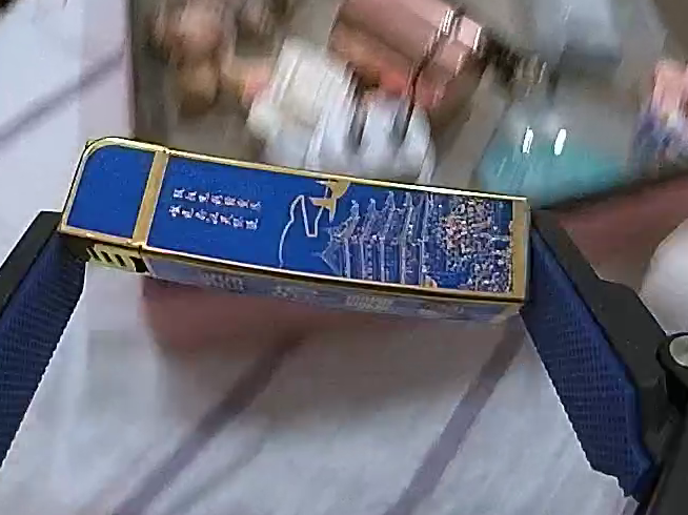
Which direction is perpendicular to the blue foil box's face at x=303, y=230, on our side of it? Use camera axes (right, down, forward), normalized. (0.15, -0.35, -0.92)
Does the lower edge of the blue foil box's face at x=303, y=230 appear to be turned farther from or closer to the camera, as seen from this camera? Closer
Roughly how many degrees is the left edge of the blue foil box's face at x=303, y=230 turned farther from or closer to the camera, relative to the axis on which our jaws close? 4° closer
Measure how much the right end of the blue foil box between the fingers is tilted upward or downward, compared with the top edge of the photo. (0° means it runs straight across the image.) 10° down
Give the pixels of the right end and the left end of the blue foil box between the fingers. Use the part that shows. x=528, y=271 and x=67, y=189
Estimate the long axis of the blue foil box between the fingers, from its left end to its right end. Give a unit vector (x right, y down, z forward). (0.98, 0.17, 0.10)
